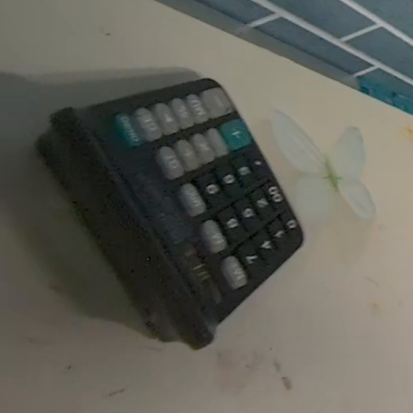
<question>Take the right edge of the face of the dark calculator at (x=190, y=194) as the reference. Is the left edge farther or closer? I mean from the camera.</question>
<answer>Closer</answer>
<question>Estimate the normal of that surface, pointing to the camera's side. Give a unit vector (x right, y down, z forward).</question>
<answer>(0.79, -0.39, -0.48)</answer>
